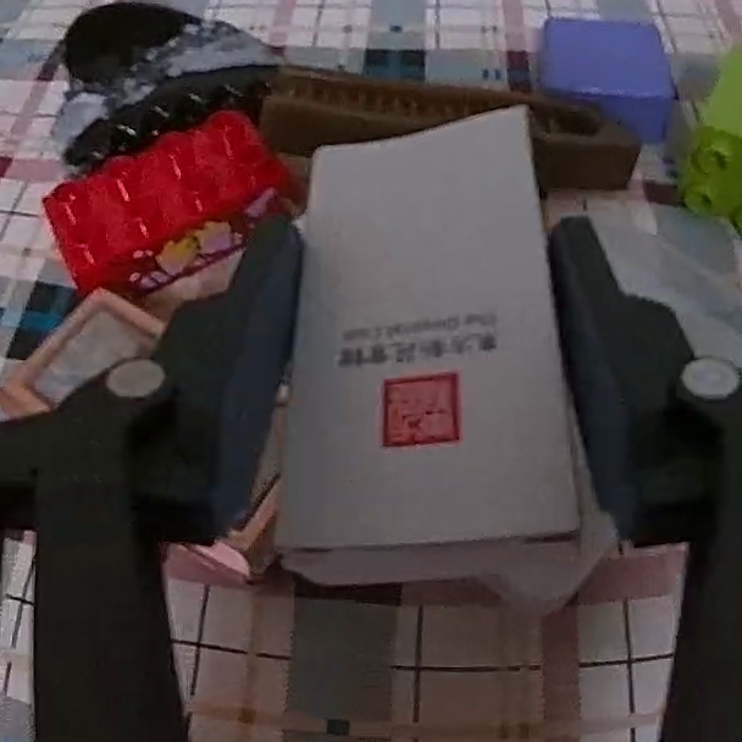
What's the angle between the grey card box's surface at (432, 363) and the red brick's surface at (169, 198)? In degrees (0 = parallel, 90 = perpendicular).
21 degrees

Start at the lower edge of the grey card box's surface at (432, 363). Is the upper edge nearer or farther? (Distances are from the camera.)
farther

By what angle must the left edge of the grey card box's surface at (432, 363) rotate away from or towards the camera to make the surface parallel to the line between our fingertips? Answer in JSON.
{"turn": "towards", "degrees": 13}

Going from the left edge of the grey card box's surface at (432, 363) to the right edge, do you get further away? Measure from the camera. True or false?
false

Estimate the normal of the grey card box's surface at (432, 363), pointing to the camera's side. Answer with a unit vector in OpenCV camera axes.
[-0.27, -0.44, -0.86]

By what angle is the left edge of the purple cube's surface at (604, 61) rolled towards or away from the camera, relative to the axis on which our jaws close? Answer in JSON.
{"direction": "away", "degrees": 2}

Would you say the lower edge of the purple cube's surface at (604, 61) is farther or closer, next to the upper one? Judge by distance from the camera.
closer

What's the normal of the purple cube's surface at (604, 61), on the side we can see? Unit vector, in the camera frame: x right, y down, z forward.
[-0.07, -0.48, -0.87]

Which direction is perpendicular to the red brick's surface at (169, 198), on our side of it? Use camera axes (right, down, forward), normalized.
[0.04, -0.30, -0.95]

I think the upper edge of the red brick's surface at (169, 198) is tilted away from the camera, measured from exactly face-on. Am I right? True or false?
true

